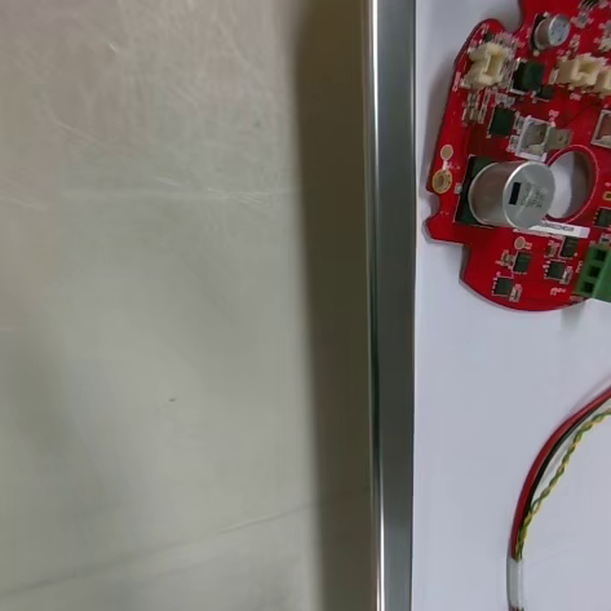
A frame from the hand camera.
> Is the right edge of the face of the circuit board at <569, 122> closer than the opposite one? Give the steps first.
Normal (right, down, forward): [0.31, 0.19, -0.93]
Result: no
